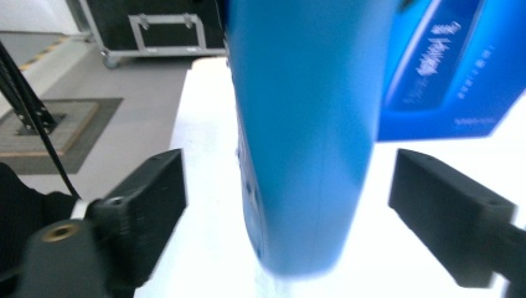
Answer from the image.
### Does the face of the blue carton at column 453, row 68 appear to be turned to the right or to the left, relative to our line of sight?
to the right

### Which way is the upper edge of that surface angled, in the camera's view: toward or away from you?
toward me

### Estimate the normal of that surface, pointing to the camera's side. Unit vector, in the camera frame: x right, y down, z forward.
[0.08, 0.69, -0.72]

